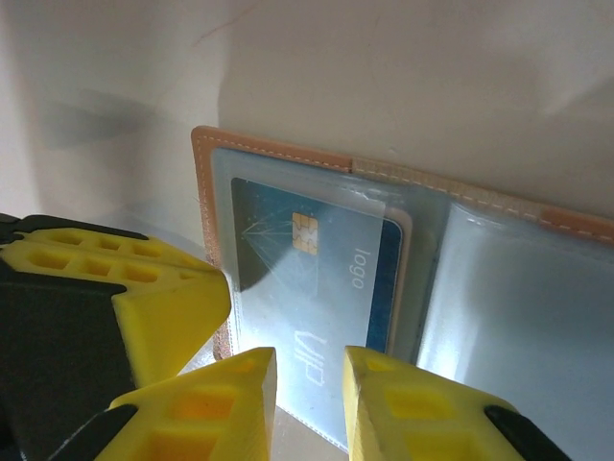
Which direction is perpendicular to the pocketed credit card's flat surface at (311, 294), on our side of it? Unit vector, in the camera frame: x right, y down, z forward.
x=-0.59, y=0.36, z=-0.72

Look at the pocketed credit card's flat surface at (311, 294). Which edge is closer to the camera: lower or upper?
the upper edge

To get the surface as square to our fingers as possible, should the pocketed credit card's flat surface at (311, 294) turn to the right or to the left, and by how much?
turn it to the right by 36 degrees

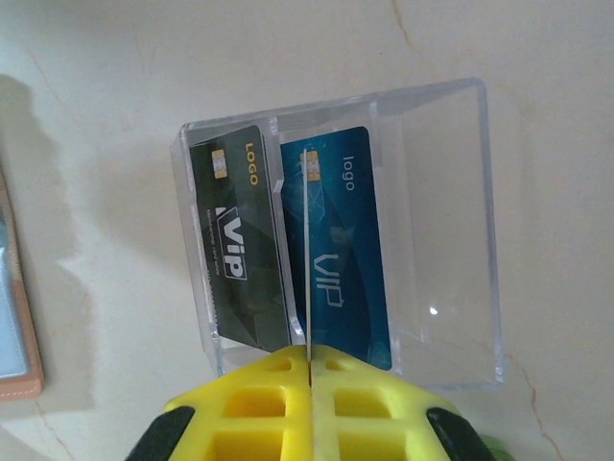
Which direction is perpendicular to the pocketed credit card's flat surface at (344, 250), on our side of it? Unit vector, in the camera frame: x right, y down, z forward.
x=-0.39, y=0.13, z=-0.91

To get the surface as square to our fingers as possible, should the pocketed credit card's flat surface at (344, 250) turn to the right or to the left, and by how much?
turn it to the right by 24 degrees

